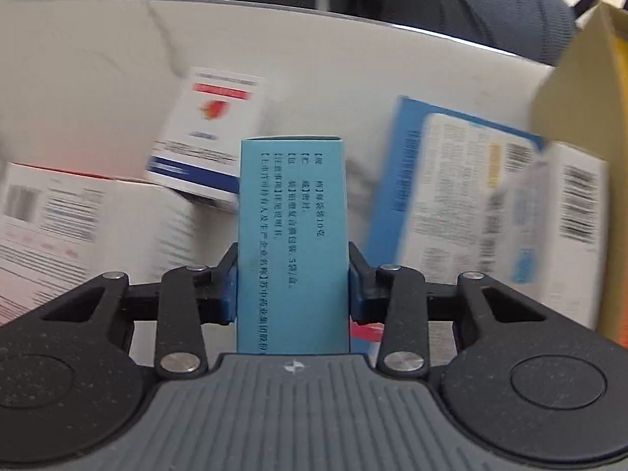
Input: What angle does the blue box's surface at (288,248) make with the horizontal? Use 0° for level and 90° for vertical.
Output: 9 deg
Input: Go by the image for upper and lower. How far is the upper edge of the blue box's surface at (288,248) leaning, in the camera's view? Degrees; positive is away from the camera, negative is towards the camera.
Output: -2
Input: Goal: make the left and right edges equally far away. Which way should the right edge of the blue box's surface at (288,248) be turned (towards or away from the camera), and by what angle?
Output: turn it 5 deg away from the camera
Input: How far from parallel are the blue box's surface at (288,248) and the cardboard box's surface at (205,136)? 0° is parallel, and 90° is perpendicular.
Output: 9 deg
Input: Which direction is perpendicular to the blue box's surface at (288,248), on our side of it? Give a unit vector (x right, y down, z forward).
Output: x=-0.02, y=0.00, z=-1.00
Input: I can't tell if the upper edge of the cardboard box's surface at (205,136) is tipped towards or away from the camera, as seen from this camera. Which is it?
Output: away
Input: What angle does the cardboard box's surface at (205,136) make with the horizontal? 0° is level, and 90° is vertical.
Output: 1 deg
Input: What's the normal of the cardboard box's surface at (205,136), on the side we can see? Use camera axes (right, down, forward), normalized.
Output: x=-0.01, y=-0.15, z=-0.99
